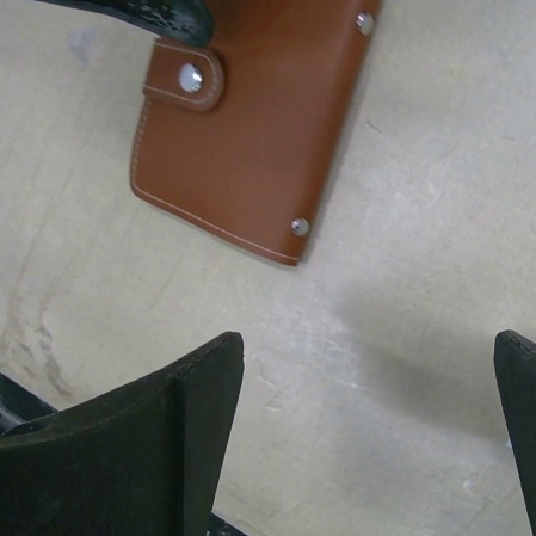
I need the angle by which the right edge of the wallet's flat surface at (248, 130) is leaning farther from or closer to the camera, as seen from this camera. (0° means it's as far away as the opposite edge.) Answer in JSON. {"direction": "closer", "degrees": 32}
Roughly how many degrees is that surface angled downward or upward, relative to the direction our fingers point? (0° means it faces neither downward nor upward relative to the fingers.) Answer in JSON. {"direction": "up", "degrees": 42}
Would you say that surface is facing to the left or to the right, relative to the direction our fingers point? left
